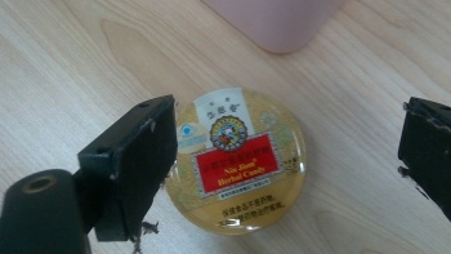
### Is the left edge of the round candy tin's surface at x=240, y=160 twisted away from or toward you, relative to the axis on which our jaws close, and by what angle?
Toward by 2 degrees

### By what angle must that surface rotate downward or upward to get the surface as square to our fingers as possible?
Turn it down by 35 degrees

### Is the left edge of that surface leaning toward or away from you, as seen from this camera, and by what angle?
Away by 1 degree

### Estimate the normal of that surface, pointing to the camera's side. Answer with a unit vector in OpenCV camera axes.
(-0.07, -0.20, -0.98)

